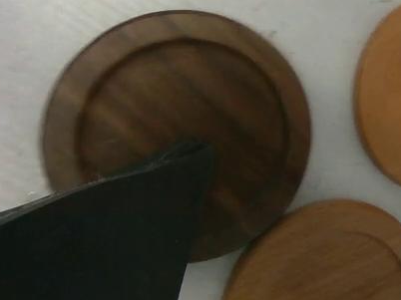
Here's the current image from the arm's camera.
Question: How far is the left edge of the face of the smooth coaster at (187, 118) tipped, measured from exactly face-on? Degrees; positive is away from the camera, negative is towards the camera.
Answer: -1

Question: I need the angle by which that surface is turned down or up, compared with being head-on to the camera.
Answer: 7° down

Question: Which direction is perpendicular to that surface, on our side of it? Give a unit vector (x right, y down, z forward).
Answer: (0.06, 0.19, -0.98)

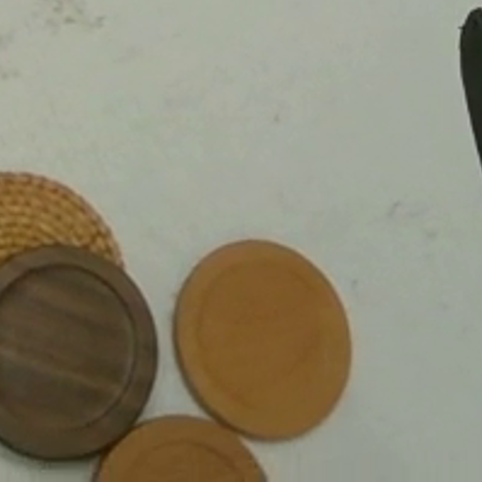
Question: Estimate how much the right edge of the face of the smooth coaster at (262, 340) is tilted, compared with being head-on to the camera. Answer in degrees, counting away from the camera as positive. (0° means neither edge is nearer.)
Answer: 23

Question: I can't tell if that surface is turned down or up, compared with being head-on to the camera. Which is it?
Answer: up

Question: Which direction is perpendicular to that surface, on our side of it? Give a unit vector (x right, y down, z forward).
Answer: (0.37, -0.27, -0.89)

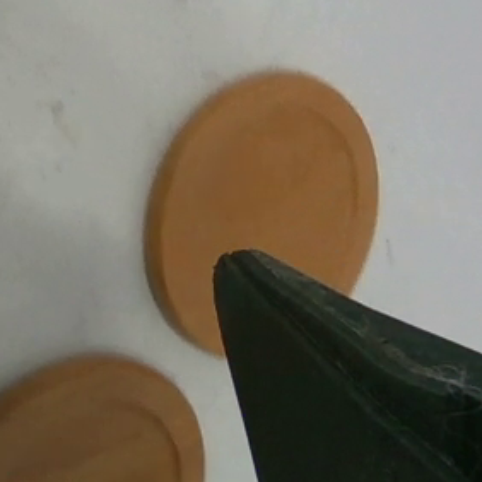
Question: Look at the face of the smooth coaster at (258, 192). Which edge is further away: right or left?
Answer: right

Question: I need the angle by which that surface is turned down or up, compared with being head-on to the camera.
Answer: 14° down

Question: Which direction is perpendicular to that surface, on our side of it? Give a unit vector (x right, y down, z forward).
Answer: (0.67, 0.23, -0.71)

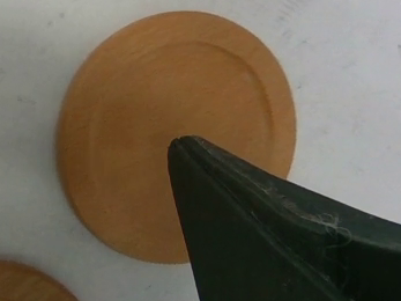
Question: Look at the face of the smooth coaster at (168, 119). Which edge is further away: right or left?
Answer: right

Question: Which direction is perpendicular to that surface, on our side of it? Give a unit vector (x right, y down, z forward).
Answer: (0.49, 0.23, -0.84)

